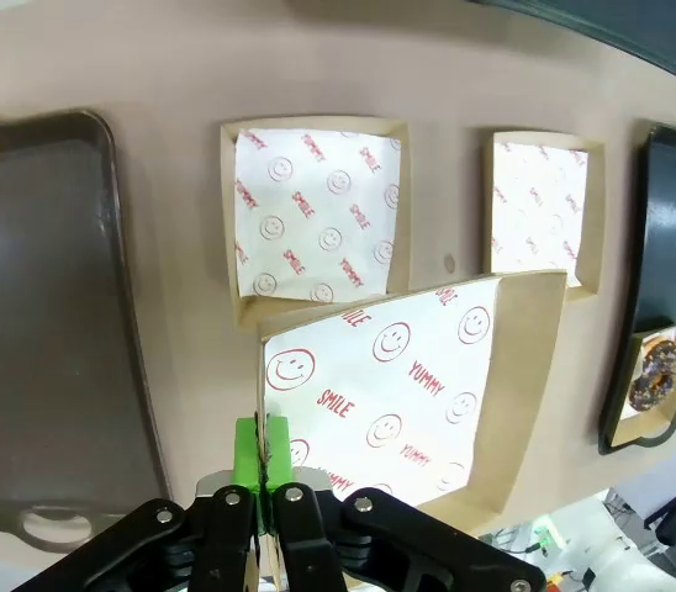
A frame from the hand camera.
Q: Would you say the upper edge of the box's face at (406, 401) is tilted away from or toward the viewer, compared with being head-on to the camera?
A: toward
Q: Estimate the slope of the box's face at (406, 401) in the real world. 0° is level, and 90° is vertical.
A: 16°
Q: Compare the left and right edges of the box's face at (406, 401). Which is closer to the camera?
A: left
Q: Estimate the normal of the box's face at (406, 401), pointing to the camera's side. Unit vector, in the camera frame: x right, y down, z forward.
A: [0.48, 0.29, -0.83]
